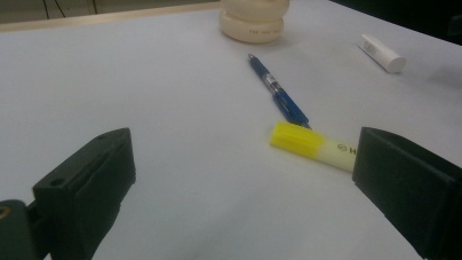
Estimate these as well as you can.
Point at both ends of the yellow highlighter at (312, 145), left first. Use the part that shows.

(273, 132) and (356, 159)

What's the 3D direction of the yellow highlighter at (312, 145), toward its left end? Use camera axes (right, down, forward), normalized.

x=-0.93, y=-0.32, z=0.18

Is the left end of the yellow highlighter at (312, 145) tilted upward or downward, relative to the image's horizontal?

Upward.

